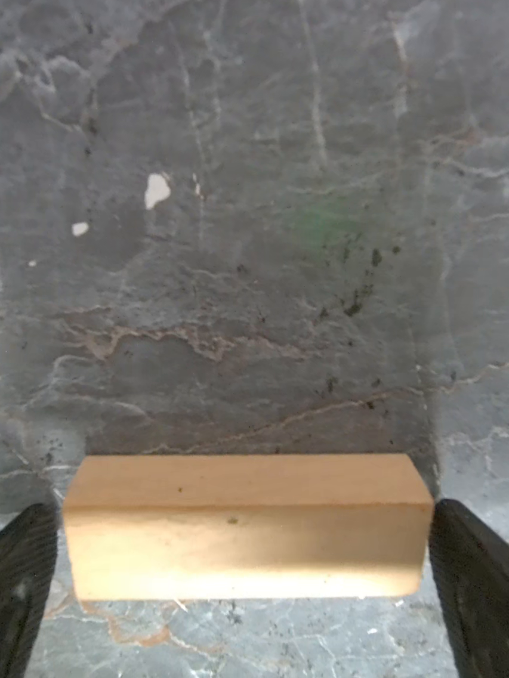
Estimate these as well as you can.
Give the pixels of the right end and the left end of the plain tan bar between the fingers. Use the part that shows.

(437,520) and (57,537)

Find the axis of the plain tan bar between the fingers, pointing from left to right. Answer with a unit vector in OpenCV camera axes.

(1.00, -0.03, 0.04)

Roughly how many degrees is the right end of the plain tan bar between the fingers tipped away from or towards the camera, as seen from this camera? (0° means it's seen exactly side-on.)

Away by 1°.

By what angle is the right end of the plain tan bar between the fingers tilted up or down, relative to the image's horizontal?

Up by 2°.

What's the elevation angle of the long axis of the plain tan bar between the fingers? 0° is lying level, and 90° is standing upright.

0°.

